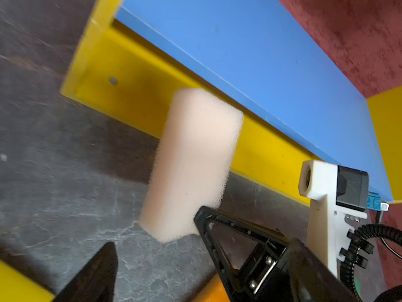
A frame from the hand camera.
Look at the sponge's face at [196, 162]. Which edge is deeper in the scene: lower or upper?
the lower edge
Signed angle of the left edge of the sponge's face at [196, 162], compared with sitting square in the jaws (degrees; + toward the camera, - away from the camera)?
36
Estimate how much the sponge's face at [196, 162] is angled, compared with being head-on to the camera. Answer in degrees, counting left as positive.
-36
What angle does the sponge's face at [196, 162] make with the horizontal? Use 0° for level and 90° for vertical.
25°
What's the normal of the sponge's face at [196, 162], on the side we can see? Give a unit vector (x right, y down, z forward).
x=0.59, y=0.19, z=-0.79
